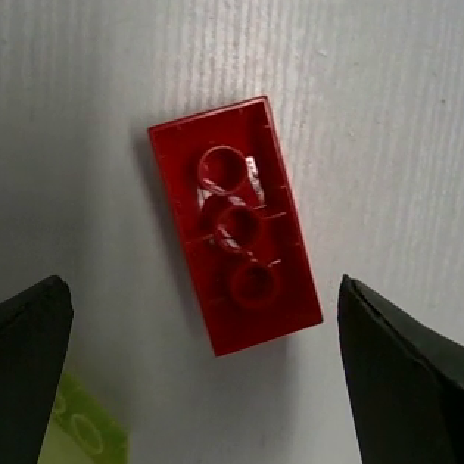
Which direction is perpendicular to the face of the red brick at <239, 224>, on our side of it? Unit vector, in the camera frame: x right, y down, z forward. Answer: (0.14, 0.13, -0.98)
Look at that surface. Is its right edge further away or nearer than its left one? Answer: further away
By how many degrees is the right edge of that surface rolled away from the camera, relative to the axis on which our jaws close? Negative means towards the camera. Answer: 7
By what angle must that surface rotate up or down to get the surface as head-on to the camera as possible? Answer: turn it 7° up
